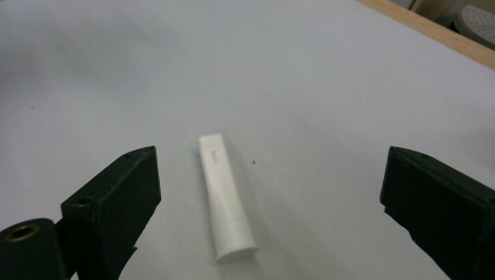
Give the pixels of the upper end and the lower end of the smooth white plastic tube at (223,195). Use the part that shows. (209,135) and (237,259)
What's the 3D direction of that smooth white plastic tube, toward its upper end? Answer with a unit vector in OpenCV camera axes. (-0.26, -0.75, 0.61)
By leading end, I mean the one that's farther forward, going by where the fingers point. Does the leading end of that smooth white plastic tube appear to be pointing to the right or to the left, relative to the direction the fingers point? To the left
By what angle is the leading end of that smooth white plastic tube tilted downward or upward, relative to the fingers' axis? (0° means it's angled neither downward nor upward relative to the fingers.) Upward by 33°
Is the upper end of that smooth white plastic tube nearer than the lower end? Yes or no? No
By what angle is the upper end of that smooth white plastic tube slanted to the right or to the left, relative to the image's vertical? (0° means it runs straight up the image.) To the left by 13°
